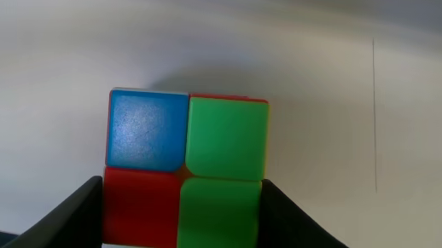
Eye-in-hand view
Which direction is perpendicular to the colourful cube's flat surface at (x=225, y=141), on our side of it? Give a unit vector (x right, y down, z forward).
[0.14, 0.08, -0.99]
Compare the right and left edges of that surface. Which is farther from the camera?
right
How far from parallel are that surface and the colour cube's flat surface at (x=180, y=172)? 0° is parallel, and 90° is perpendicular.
1°
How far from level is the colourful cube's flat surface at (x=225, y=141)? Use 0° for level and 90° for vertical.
17°
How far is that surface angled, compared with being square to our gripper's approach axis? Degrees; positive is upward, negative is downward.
29
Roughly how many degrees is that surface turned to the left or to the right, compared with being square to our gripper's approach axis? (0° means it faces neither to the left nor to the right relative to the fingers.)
0°
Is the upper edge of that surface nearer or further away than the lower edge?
nearer
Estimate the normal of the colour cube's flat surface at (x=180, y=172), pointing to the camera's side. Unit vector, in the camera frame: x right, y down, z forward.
[0.13, 0.06, -0.99]
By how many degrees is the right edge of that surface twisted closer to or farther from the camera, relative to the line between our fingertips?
1° closer
